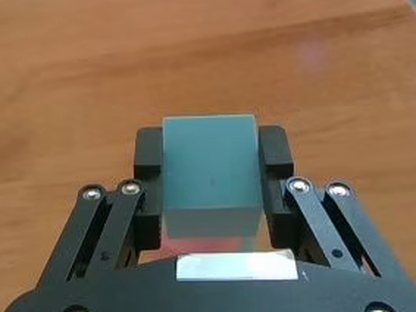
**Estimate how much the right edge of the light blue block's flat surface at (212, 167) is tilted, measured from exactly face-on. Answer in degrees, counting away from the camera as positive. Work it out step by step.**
Normal (right, down, forward): (0.00, -0.43, -0.90)
Result: 1

